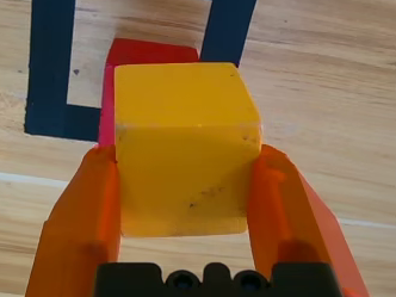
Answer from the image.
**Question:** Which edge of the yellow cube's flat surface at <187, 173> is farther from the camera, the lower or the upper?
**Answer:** lower

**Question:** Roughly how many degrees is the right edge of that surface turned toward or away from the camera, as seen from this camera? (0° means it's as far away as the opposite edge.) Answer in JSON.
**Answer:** {"direction": "away", "degrees": 5}

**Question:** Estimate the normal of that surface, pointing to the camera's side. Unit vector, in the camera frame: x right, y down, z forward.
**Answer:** x=0.09, y=0.53, z=-0.84

